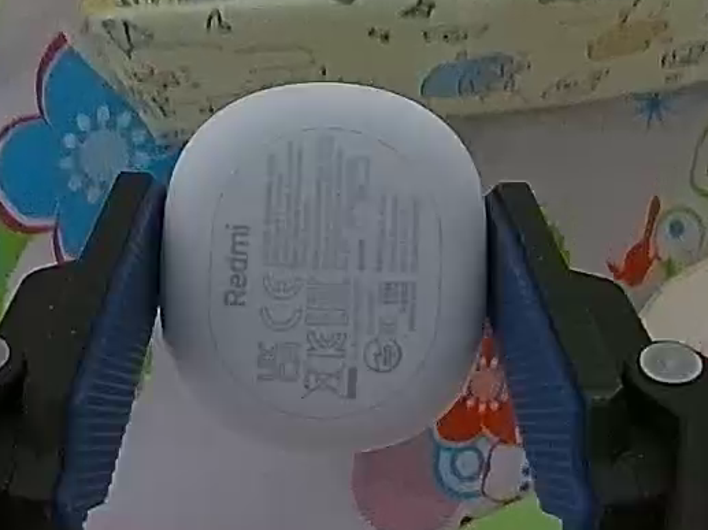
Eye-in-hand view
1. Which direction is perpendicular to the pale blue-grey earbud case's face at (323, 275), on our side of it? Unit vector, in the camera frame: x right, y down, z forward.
(0.02, 0.02, -1.00)
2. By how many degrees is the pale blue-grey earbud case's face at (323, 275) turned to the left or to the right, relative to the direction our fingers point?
2° left
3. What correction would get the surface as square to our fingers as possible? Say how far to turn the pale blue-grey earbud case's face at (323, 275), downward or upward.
turn it 34° down
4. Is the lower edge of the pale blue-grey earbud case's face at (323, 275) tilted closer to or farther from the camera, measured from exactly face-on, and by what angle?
2° farther
